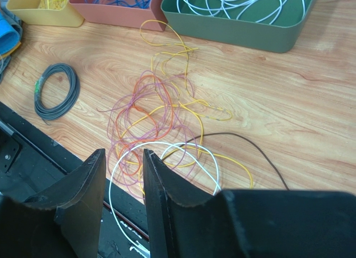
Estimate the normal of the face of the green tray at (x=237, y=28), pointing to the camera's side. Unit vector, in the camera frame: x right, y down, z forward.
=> (-0.43, 0.90, -0.10)
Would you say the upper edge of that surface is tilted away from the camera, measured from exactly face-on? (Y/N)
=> N
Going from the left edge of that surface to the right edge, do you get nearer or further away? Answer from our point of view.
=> Nearer
